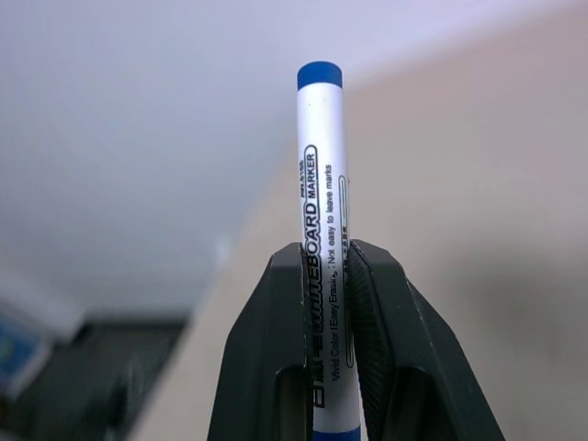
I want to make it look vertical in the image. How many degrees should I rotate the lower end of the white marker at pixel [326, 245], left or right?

Turn it left by 3°.

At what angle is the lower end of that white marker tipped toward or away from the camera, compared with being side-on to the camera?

Toward by 2°.

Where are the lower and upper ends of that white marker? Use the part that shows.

[337, 440] and [316, 61]

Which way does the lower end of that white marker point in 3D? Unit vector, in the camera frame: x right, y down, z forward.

x=0.05, y=0.99, z=-0.10

